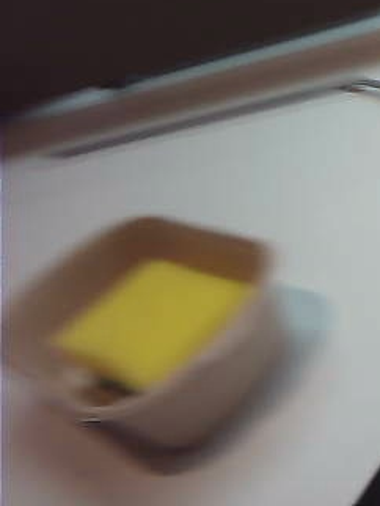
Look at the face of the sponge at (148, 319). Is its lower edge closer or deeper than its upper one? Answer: closer
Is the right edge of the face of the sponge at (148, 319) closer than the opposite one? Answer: yes
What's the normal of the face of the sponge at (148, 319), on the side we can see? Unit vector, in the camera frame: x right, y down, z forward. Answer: (-0.53, -0.72, -0.44)
